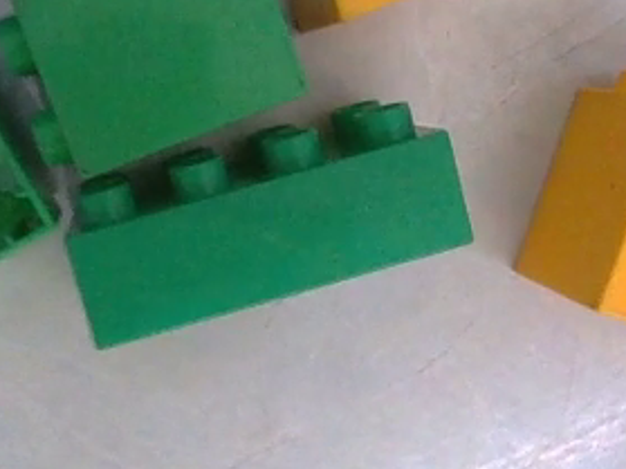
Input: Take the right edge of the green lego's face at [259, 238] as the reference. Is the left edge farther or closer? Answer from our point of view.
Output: Closer.
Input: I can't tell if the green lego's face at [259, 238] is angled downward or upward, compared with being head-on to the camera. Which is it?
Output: Down.
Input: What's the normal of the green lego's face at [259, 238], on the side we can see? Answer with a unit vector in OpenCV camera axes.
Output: x=0.21, y=0.18, z=-0.96
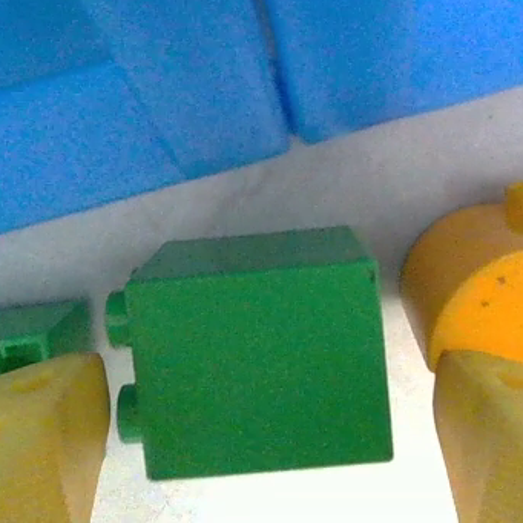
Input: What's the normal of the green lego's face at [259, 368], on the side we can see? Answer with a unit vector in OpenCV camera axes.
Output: x=-0.04, y=0.21, z=-0.98
